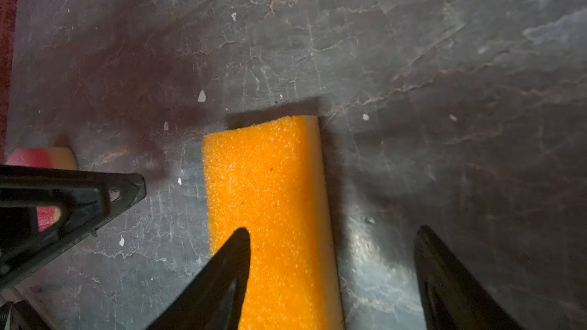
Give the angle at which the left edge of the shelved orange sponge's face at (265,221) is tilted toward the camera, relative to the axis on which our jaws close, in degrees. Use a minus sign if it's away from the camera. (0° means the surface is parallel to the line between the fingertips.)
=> -30
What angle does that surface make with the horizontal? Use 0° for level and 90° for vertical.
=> 1°
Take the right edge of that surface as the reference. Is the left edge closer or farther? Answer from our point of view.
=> farther
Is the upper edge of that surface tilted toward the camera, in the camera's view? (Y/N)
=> Y
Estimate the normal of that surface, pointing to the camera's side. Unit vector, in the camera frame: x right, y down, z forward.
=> x=-0.60, y=0.13, z=-0.79
